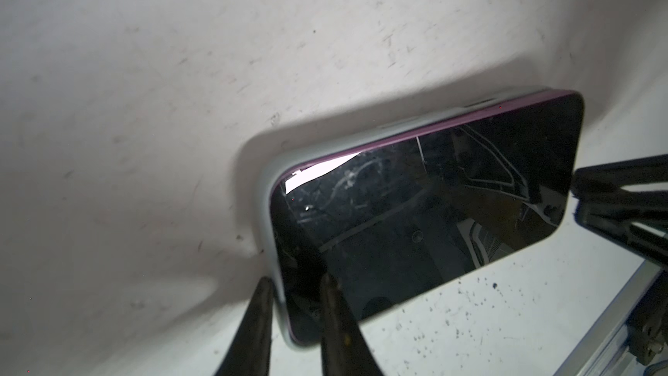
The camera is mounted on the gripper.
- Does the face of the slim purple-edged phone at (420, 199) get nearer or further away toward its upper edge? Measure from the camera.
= Nearer
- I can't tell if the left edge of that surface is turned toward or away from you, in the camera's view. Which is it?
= Toward me
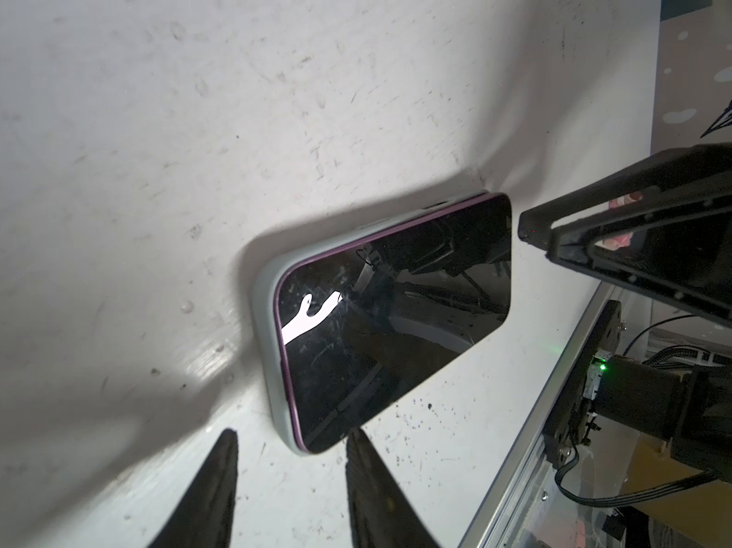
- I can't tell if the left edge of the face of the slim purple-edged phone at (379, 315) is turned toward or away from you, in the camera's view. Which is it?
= Toward me
